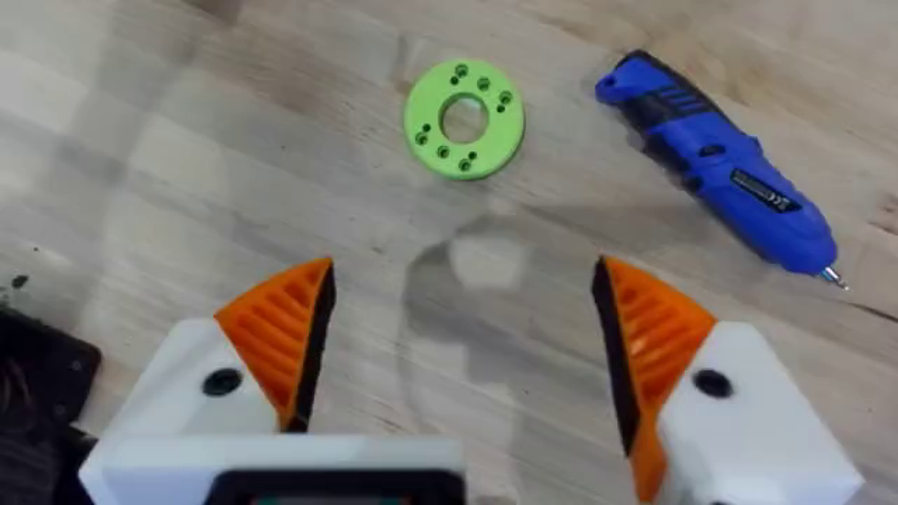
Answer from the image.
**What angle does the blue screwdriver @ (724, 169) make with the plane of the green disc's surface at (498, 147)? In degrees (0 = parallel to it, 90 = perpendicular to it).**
3 degrees

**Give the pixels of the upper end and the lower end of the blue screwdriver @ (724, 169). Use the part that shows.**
(618, 61) and (844, 291)

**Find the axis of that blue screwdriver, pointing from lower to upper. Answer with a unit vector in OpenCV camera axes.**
(-0.68, -0.73, 0.05)

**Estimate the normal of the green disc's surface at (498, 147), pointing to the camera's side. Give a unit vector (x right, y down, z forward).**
(-0.08, 0.07, -0.99)

